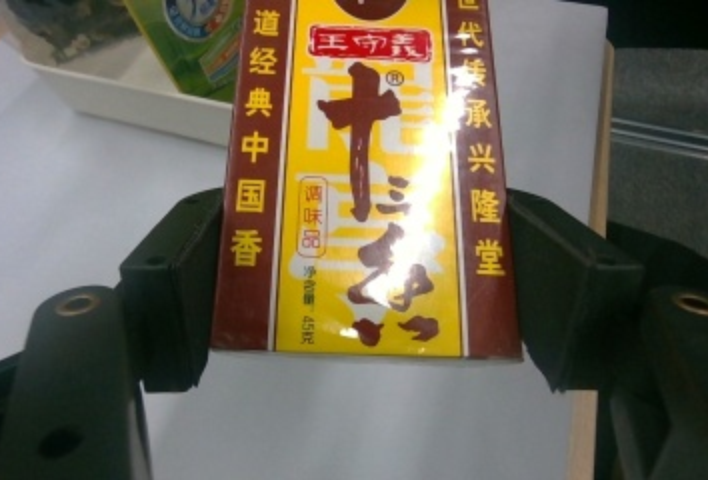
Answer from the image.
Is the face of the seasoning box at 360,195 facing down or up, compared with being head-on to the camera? Up.
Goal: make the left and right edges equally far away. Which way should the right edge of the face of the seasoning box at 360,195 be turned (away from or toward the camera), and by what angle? Turn it 7 deg toward the camera.
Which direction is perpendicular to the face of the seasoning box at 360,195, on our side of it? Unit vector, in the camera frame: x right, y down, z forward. (0.10, -0.29, -0.95)
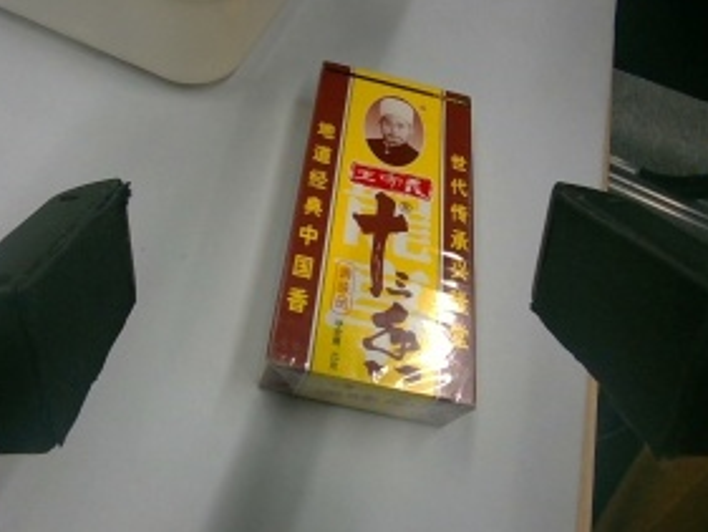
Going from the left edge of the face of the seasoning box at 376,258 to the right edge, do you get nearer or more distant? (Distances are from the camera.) More distant.
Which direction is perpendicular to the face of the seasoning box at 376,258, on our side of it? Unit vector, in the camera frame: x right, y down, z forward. (0.26, -0.46, -0.85)
